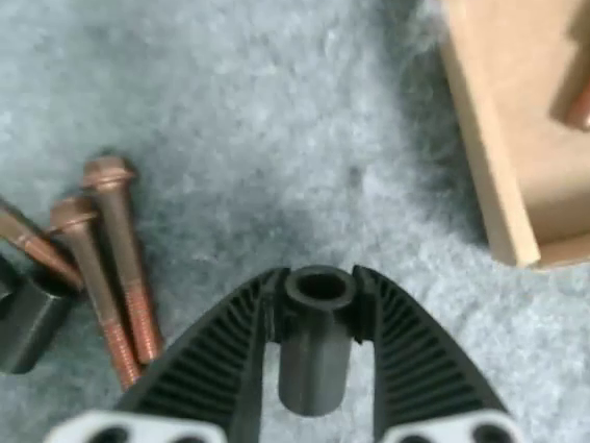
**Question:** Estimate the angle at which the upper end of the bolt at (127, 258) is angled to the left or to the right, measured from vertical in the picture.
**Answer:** Left by 14°

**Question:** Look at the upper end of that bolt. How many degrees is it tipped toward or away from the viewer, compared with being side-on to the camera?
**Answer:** Toward by 2°

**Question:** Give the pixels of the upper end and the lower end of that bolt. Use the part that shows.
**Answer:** (102, 156) and (153, 361)

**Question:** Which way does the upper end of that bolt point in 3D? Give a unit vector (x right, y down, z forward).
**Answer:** (-0.24, -0.97, -0.04)

